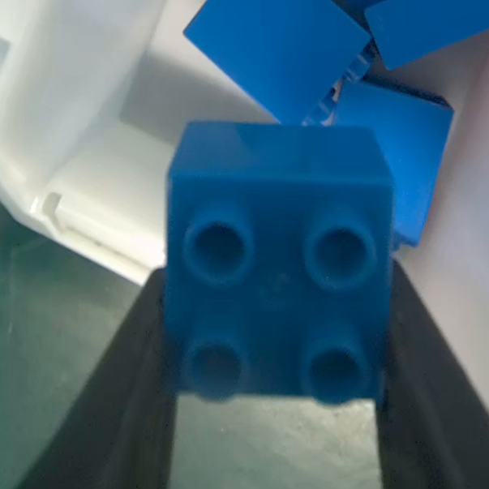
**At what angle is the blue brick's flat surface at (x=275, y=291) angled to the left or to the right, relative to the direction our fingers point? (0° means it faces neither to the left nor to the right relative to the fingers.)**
To the left by 2 degrees

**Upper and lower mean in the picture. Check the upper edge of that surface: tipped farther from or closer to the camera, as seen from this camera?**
Closer to the camera

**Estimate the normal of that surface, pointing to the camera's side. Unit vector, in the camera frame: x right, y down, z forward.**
x=-0.06, y=0.49, z=-0.87

